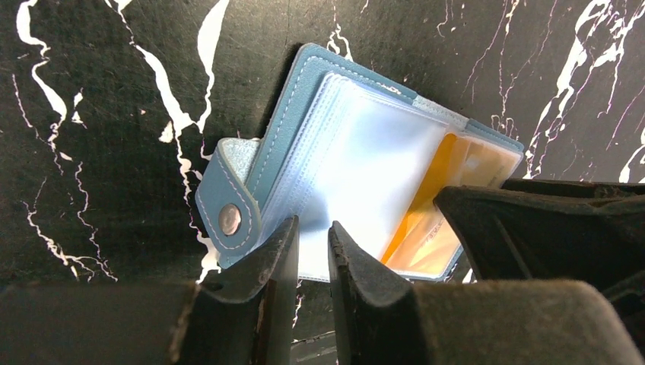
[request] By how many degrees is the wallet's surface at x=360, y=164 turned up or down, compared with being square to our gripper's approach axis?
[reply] 22 degrees up
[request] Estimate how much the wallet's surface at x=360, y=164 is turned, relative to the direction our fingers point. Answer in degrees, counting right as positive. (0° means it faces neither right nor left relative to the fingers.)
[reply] 24
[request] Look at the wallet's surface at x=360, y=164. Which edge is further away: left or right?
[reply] The right edge
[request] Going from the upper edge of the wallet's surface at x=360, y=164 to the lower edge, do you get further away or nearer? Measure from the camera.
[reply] Further away
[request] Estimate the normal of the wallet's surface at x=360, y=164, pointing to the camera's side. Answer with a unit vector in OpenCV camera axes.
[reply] x=0.39, y=0.44, z=-0.81
